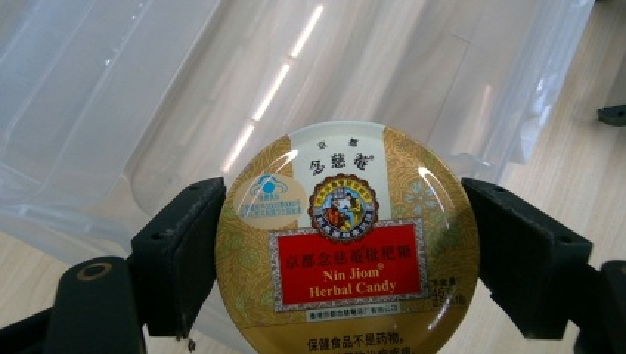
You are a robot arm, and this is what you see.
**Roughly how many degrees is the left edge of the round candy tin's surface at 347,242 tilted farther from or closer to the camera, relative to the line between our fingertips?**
farther by 1°

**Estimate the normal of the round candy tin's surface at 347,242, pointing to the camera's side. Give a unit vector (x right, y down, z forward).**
x=-0.02, y=-0.03, z=-1.00

